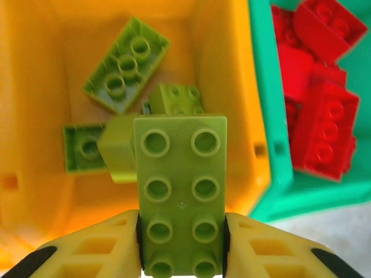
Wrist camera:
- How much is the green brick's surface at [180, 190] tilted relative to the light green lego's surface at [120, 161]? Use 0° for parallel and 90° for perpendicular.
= 25°.
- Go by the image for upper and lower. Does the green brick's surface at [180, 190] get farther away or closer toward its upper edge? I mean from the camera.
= Closer.
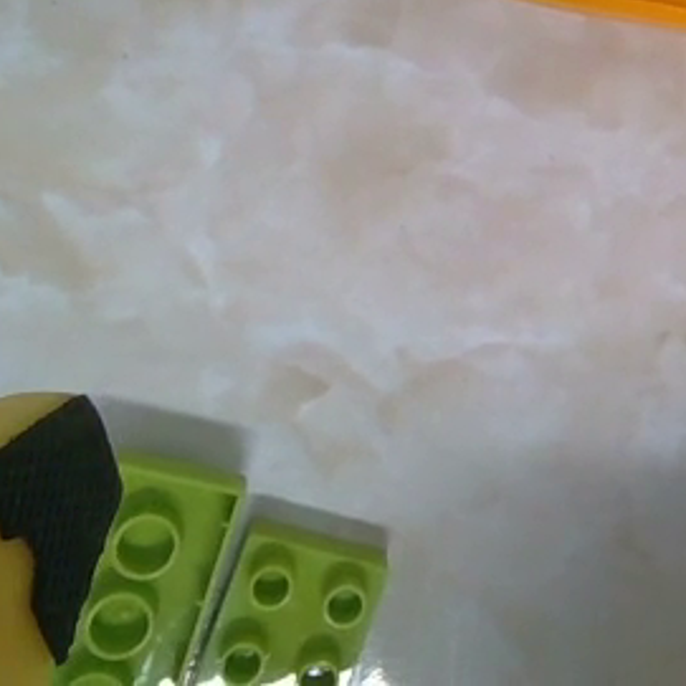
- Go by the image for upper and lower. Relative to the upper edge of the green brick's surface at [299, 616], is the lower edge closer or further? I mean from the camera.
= Further.
